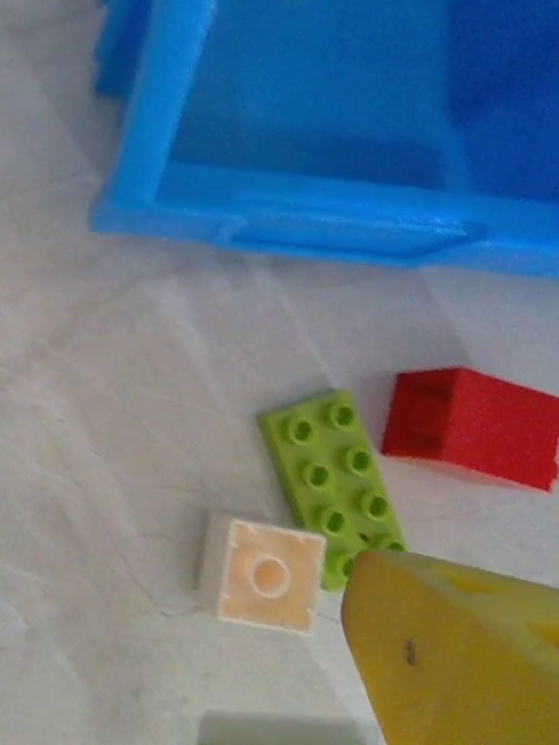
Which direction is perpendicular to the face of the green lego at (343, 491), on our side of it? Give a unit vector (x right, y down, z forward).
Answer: [0.42, -0.08, -0.90]
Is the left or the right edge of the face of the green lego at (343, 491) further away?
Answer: Right.
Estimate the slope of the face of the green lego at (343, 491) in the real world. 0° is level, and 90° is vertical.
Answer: 1°.
